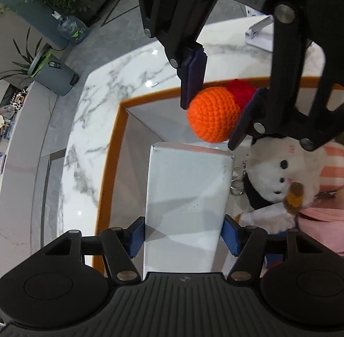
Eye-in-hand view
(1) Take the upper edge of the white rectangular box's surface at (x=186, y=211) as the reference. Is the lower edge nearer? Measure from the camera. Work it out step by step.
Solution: Normal (right, down, forward): [-0.11, 0.19, -0.97]
Result: nope
